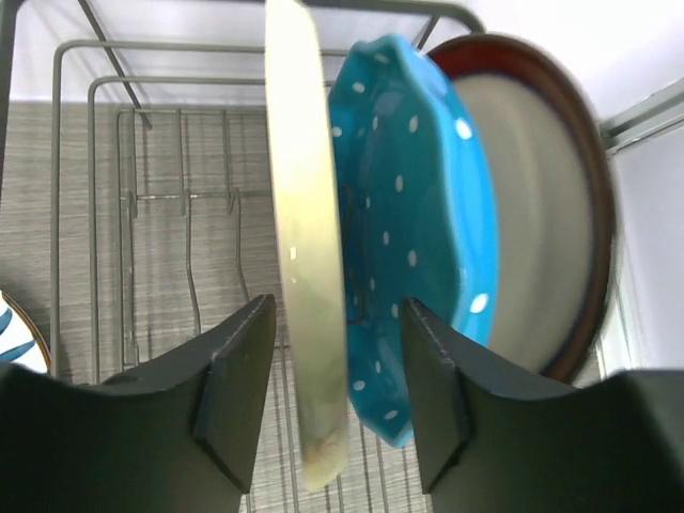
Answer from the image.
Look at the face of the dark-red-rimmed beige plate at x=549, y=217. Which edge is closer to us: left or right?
Right
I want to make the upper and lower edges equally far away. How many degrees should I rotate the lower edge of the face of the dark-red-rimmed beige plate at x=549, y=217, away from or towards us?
Turn it away from us by 4°
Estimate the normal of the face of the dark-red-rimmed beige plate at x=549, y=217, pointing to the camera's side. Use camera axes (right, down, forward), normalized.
[-0.89, 0.01, -0.46]
